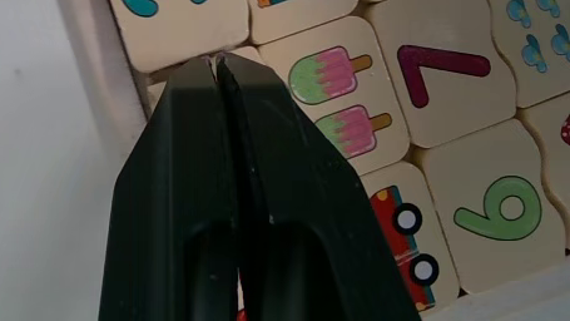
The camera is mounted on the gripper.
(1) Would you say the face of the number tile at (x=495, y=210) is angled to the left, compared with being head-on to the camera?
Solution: no
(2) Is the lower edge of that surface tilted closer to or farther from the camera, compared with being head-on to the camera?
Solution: farther
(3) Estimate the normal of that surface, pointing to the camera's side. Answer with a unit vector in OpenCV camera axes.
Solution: (0.31, 0.24, -0.92)
